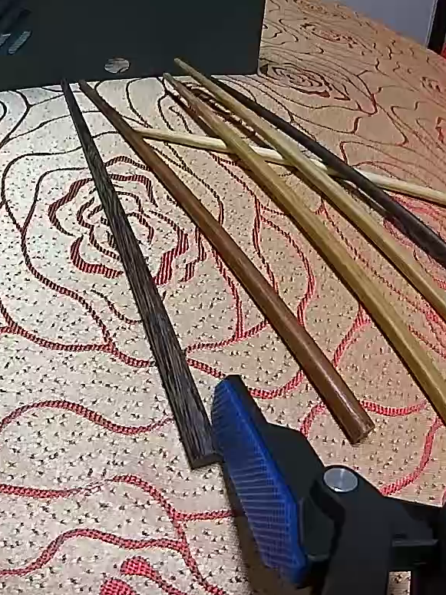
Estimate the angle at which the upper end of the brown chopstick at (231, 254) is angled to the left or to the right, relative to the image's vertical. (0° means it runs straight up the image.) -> 39° left
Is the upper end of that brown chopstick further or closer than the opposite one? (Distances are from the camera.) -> further
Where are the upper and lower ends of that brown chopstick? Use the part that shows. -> (80, 82) and (365, 437)
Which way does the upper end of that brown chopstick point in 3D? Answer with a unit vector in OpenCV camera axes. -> x=-0.50, y=-0.69, z=0.53
